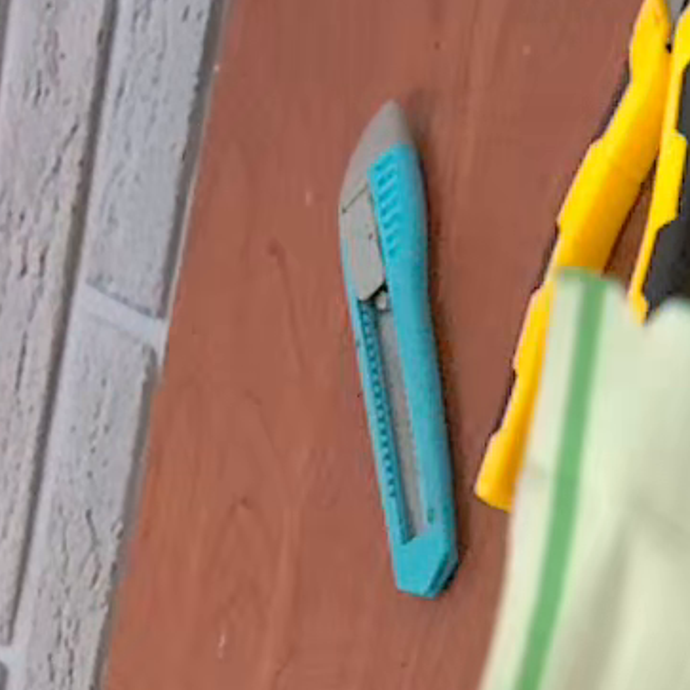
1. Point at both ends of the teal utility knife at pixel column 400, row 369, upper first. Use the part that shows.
column 366, row 108 and column 429, row 595
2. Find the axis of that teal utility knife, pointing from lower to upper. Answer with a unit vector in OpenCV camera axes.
[-0.10, -0.78, 0.62]
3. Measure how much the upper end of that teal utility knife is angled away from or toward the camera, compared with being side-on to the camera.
38° away.
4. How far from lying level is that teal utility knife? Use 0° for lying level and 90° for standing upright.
3°.
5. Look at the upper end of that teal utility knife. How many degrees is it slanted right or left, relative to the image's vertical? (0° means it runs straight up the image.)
7° left.
